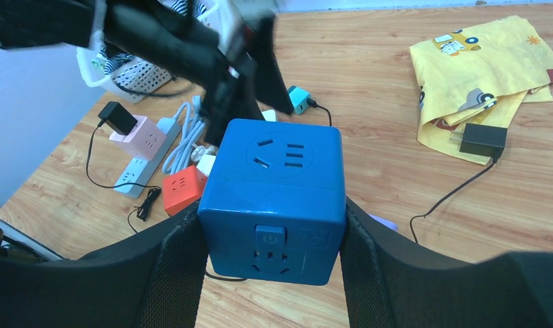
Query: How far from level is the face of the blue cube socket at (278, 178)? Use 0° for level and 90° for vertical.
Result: 20°
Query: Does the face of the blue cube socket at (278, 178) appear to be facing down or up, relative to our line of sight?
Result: up
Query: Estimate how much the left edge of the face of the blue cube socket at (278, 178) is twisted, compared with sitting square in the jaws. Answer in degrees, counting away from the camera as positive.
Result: -3
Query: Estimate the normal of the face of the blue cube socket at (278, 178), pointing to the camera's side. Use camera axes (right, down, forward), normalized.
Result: x=0.02, y=-0.65, z=-0.76
